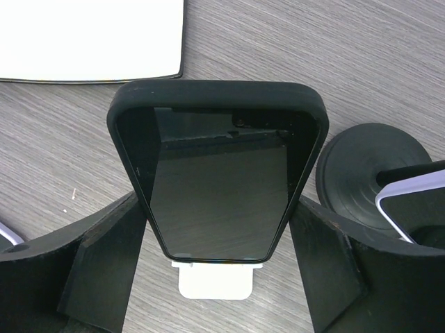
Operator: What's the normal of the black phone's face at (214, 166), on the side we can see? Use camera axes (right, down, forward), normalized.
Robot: x=-0.03, y=0.79, z=-0.61
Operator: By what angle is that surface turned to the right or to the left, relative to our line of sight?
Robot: 5 degrees to the left
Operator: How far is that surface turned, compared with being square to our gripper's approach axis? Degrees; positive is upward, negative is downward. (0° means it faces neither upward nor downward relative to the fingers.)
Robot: -2
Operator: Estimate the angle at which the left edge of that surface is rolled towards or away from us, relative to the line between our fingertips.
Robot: 2 degrees away from us
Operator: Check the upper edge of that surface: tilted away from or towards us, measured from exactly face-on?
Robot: towards us
